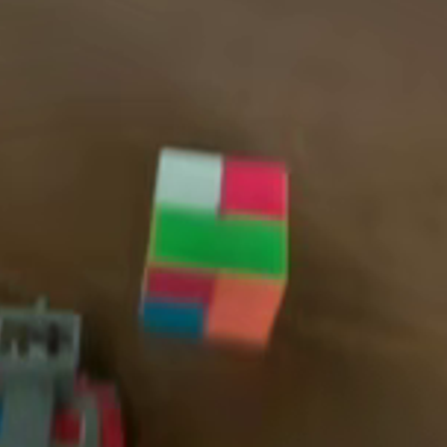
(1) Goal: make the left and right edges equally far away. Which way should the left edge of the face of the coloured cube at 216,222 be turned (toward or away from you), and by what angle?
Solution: turn it 7 deg away from me
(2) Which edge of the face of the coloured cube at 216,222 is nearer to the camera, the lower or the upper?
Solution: the lower edge
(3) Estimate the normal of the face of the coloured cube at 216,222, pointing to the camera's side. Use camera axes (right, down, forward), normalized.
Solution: x=0.11, y=-0.50, z=-0.86
